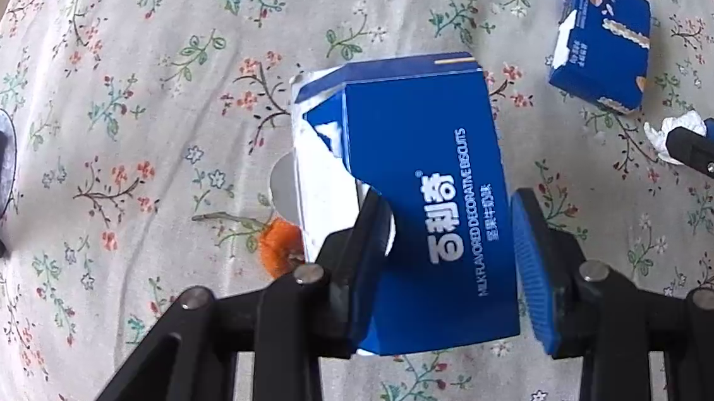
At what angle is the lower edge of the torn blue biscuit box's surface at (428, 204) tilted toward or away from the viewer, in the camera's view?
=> 3 degrees away
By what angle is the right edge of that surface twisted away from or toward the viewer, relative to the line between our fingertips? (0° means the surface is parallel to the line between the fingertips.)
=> 6 degrees away
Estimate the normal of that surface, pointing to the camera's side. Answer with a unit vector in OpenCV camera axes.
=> x=-0.12, y=0.04, z=-0.99
